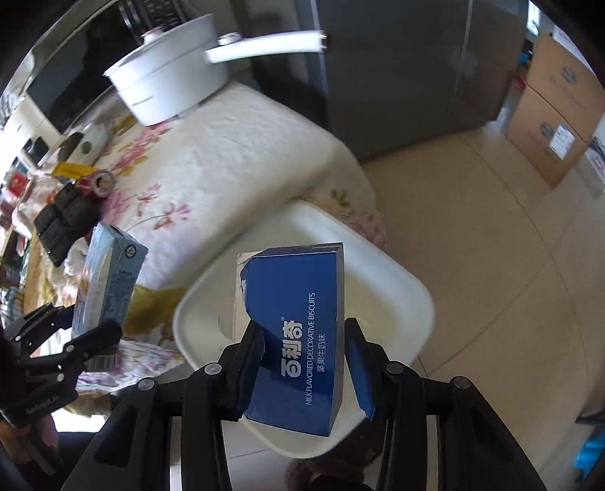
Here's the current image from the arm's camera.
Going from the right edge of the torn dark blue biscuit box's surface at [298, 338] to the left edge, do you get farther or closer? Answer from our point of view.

Farther

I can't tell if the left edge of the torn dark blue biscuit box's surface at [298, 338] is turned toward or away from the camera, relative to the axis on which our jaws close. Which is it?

Away from the camera

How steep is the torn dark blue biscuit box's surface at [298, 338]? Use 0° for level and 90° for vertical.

14°

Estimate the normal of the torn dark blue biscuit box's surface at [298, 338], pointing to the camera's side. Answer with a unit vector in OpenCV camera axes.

(-0.34, -0.27, -0.90)

